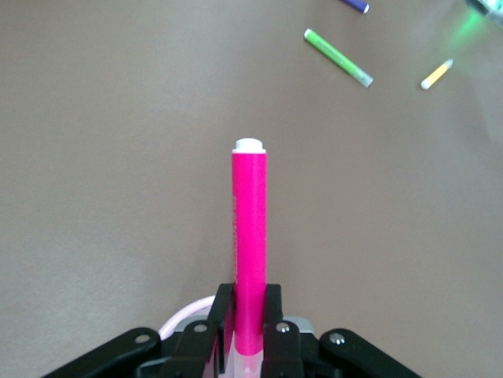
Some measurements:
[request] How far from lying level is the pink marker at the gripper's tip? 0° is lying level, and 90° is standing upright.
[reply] 39 deg.
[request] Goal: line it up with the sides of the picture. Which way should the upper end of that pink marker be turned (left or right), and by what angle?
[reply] 0 deg.
